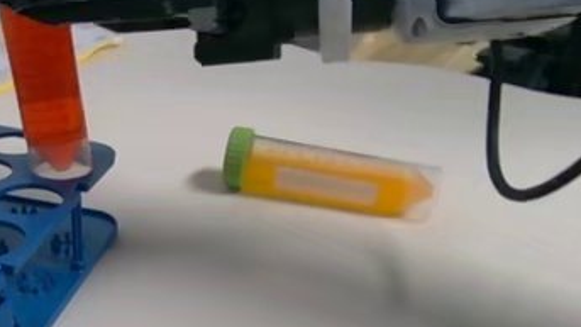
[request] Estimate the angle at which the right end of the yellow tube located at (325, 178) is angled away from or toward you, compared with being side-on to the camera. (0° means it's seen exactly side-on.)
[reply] 0°
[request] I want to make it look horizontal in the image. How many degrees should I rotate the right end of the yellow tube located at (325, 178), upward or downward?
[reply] turn it 11° up
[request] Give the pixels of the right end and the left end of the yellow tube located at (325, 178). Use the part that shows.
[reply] (432, 199) and (225, 158)
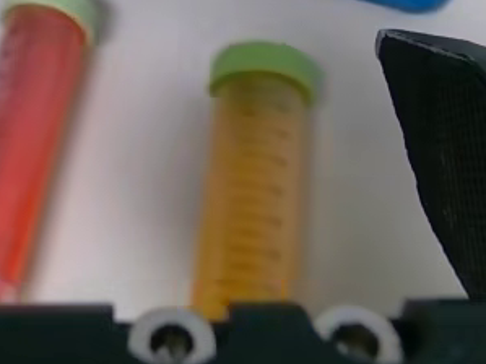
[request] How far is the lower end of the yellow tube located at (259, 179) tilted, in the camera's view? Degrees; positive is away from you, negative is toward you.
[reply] -21
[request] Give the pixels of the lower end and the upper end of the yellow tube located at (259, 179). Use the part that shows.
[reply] (243, 325) and (274, 42)
